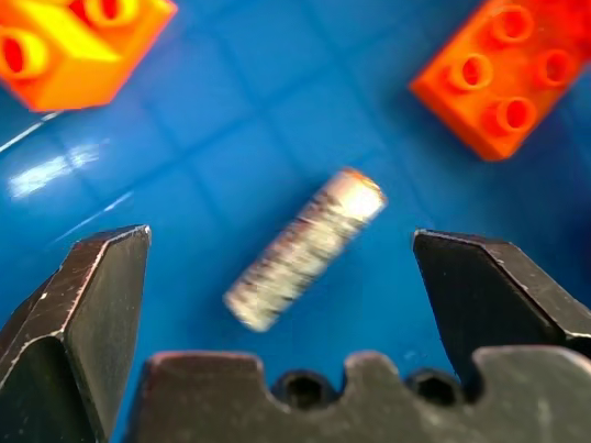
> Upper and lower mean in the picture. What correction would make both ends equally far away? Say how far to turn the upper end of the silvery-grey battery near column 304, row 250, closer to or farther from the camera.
Turn it closer to the camera by 3°.
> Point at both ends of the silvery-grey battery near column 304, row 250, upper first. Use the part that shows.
column 371, row 180 and column 238, row 319
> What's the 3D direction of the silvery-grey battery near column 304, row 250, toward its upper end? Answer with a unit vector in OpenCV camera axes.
(0.69, -0.72, 0.08)
